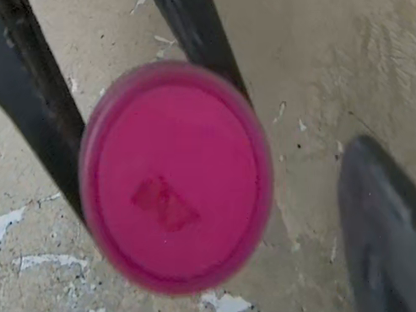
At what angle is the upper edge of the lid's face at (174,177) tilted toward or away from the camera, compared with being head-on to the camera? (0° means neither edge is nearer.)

Toward the camera by 8 degrees

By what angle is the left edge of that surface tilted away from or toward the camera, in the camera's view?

Toward the camera by 3 degrees

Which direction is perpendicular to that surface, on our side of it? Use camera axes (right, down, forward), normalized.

x=0.10, y=0.10, z=-0.99

